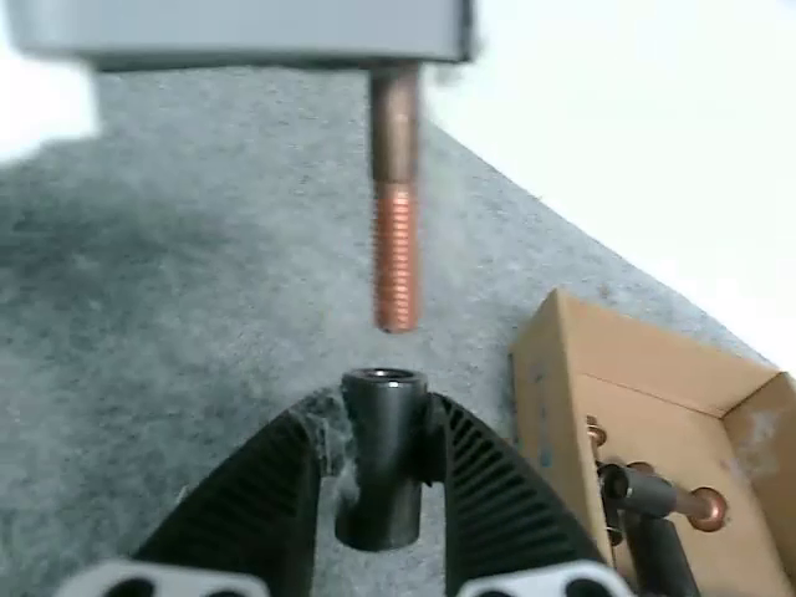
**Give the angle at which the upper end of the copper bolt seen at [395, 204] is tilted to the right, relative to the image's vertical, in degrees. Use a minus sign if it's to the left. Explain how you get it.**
Ends: upper [393, 65]; lower [397, 332]
Result: -1

